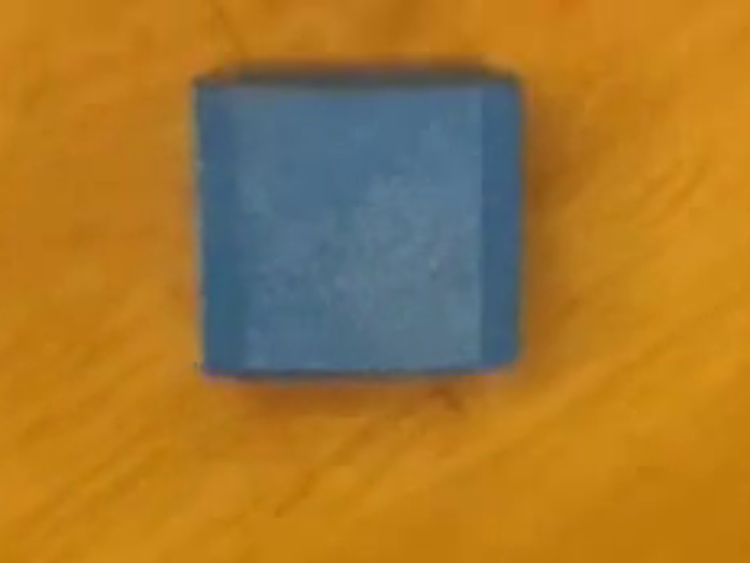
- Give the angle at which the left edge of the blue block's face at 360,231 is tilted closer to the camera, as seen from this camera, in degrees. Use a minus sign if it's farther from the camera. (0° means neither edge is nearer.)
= 2
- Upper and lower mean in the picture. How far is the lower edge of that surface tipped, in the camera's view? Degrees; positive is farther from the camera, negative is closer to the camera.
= 7
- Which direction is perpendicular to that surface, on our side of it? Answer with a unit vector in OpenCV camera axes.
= [0.04, 0.14, -0.99]
